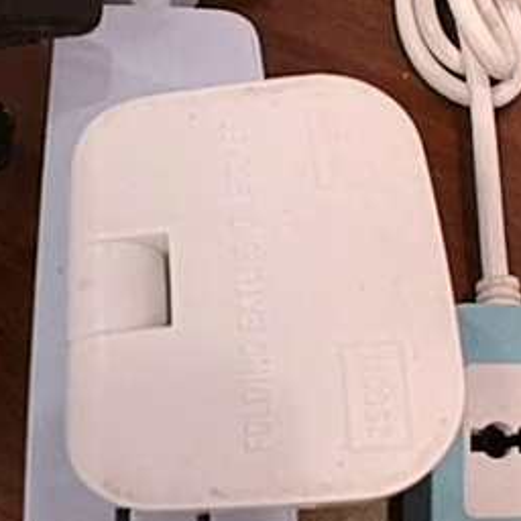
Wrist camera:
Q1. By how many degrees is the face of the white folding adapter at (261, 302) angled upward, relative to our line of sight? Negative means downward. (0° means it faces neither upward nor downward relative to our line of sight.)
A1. 19

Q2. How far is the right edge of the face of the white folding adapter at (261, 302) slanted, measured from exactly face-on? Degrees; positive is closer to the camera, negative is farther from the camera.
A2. 6

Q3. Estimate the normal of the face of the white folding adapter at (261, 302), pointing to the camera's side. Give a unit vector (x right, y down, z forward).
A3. x=-0.10, y=-0.39, z=-0.92

